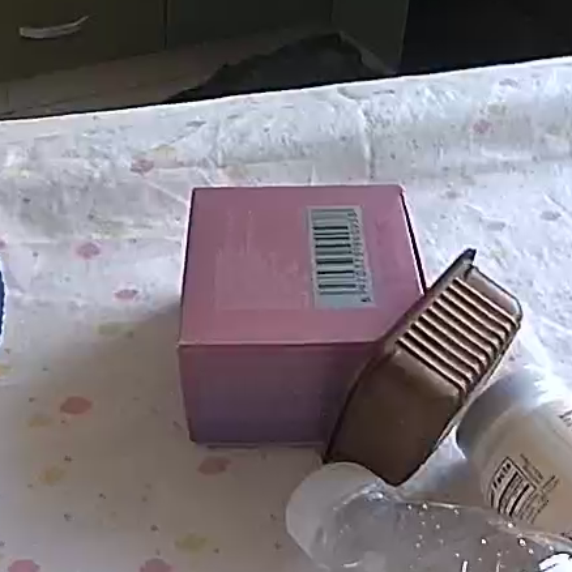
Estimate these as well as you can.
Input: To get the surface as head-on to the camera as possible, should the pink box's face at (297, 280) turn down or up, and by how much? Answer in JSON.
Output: {"turn": "down", "degrees": 46}
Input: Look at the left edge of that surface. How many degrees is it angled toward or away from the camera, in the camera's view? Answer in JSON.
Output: {"direction": "none", "degrees": 0}
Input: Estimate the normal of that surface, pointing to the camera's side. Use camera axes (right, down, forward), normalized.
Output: x=-0.01, y=-0.71, z=-0.70
